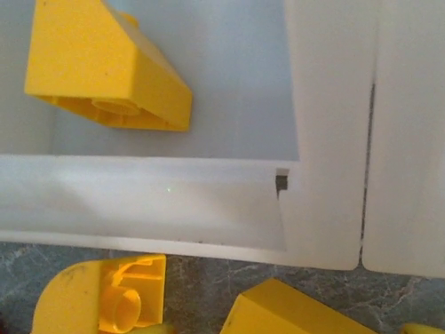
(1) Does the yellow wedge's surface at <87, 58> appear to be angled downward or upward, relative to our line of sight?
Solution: upward
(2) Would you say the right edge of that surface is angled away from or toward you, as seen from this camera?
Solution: toward me
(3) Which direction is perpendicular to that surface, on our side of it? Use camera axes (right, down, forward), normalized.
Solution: (-0.35, -0.15, -0.93)
